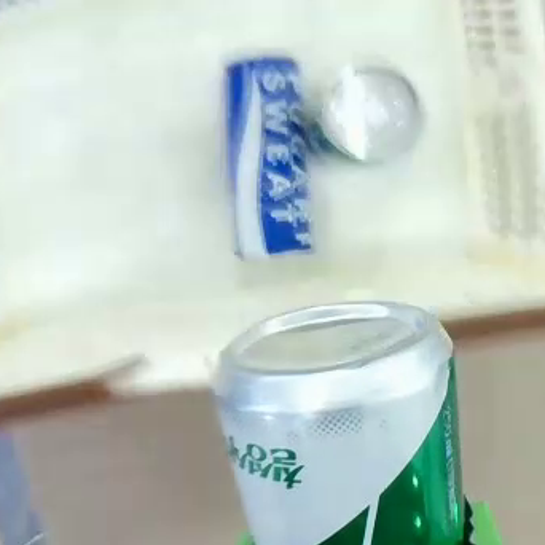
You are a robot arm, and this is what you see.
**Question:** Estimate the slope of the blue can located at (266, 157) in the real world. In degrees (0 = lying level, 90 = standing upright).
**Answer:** 0 degrees

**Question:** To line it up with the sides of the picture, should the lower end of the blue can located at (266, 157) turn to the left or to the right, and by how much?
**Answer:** Turn it 4 degrees left

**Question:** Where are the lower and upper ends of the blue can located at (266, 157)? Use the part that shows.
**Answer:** (274, 256) and (260, 58)

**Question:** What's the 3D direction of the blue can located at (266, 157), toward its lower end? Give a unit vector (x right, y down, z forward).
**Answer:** x=0.10, y=0.99, z=0.12

